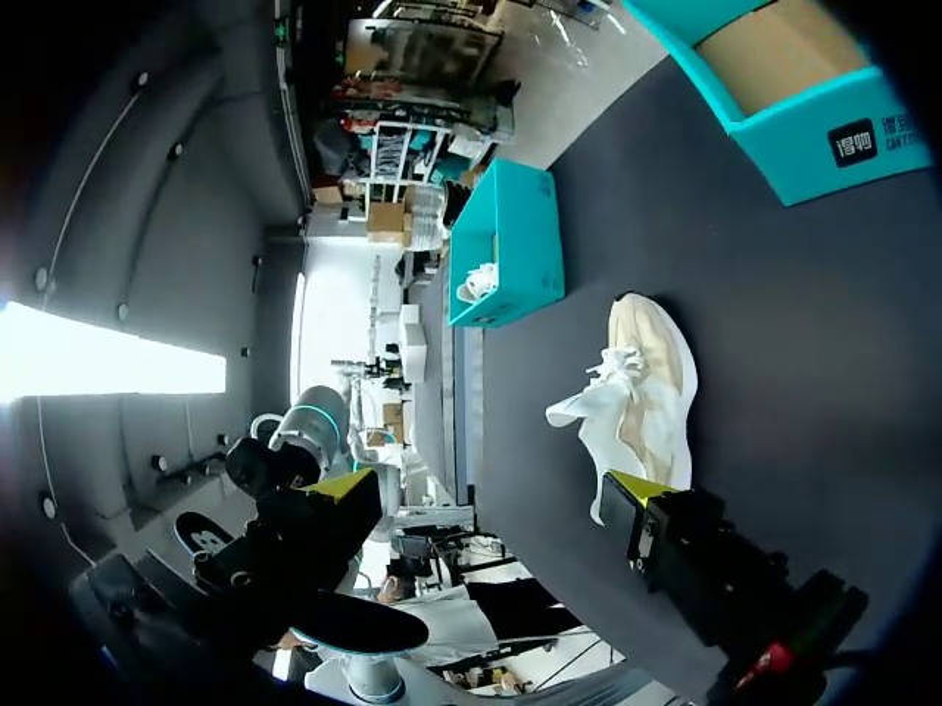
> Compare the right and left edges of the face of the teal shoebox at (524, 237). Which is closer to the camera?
left
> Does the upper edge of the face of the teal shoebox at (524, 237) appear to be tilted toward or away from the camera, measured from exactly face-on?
away
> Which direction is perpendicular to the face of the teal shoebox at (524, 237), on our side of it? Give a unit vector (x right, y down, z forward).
x=0.31, y=-0.09, z=-0.95
